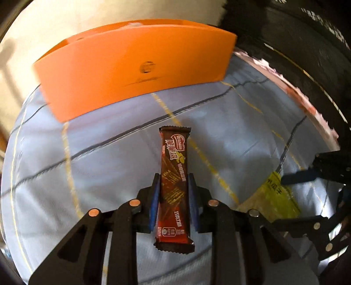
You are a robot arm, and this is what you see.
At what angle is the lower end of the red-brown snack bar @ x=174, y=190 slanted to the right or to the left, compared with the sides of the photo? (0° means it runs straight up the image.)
left by 1 degree
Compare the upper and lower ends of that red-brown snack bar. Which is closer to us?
lower
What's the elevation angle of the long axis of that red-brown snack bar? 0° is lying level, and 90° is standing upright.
2 degrees
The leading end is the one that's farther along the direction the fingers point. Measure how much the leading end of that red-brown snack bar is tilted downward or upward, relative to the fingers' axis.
up by 39 degrees
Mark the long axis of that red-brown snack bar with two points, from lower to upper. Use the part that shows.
x=172, y=253 and x=175, y=126
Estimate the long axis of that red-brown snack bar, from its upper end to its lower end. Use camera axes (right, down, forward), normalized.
(-0.01, 0.81, -0.59)
